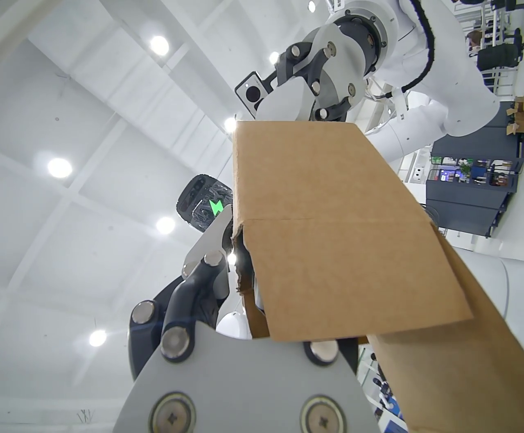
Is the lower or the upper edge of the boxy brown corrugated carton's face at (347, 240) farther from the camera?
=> Upper.
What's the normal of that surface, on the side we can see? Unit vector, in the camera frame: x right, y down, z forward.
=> (0.04, -0.55, -0.83)
